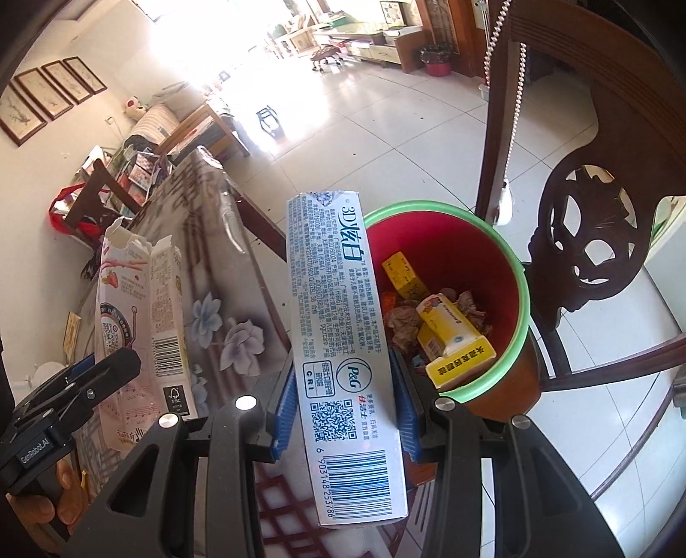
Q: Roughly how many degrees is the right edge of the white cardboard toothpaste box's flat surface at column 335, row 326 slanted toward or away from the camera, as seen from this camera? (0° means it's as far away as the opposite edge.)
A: 3 degrees toward
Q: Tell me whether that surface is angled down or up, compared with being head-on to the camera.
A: Up
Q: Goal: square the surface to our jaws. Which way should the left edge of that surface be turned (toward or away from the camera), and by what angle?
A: Turn it 2 degrees toward the camera
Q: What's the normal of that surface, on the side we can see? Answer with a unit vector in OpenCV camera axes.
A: x=-0.03, y=-0.34, z=-0.94
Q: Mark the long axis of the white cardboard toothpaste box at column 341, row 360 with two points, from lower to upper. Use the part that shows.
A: column 364, row 526 and column 321, row 191
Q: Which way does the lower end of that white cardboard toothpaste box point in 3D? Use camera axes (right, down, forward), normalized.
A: x=0.12, y=0.93, z=-0.34
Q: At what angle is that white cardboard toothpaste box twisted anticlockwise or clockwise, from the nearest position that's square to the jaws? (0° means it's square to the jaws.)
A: 9 degrees anticlockwise
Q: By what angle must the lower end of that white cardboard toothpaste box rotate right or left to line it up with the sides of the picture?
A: Turn it 7 degrees left
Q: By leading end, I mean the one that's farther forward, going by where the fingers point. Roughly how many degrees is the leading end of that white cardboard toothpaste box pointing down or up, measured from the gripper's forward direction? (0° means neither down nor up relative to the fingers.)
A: 58 degrees up
